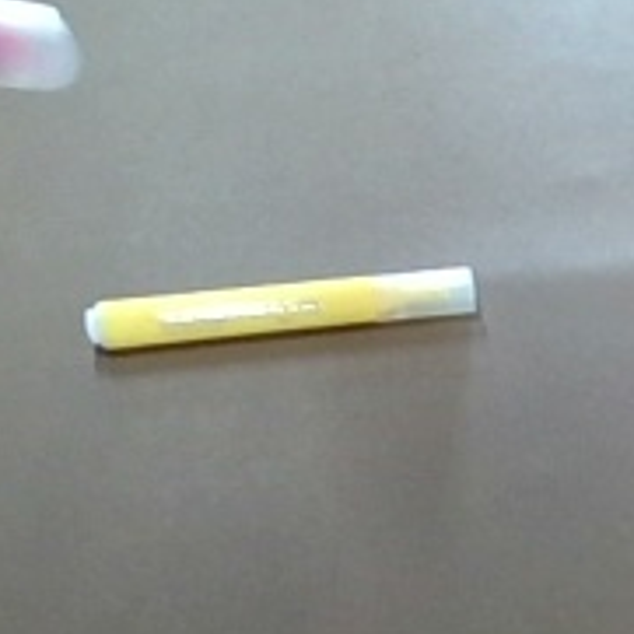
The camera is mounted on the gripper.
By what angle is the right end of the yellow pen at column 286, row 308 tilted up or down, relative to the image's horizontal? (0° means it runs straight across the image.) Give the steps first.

Ends: right column 475, row 290; left column 87, row 326
Result: 5° up

